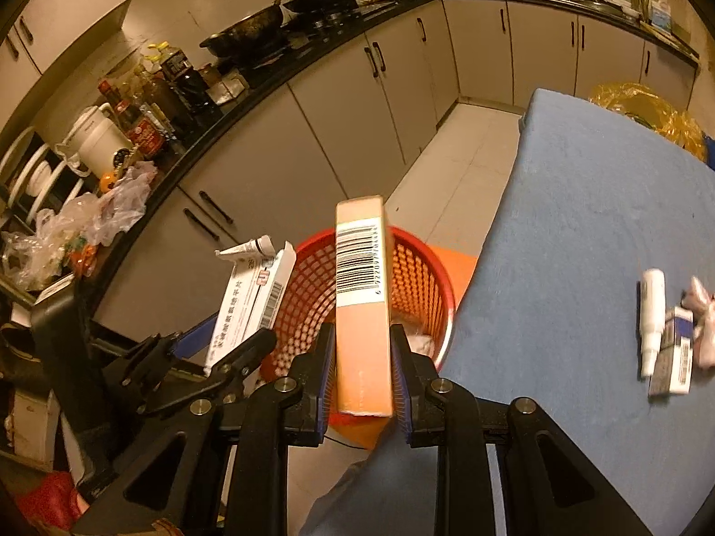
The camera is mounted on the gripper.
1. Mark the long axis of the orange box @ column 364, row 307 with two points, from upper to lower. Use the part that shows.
column 363, row 196 and column 363, row 417
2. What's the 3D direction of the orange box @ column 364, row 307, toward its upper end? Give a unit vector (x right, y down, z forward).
(0.01, -0.92, 0.39)
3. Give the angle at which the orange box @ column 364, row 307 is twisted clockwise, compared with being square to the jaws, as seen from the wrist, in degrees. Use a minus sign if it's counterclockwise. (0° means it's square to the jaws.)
1
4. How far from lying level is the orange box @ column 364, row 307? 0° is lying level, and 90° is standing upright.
6 degrees
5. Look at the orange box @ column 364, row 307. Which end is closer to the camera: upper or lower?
The lower end
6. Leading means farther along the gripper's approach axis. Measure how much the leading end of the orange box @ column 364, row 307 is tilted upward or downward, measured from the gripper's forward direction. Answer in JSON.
{"direction": "up", "degrees": 50}
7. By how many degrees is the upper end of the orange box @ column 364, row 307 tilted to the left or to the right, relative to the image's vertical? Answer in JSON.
{"direction": "none", "degrees": 0}
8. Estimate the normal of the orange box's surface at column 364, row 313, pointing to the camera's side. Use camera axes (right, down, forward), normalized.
(-0.31, -0.37, -0.88)
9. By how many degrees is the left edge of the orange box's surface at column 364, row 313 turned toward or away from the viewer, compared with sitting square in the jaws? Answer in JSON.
{"direction": "away", "degrees": 18}
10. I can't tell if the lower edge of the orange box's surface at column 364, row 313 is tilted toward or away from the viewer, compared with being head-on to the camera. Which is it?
Toward
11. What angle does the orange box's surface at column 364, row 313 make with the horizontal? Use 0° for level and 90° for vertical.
6 degrees
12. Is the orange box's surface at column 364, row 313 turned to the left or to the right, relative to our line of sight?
Left
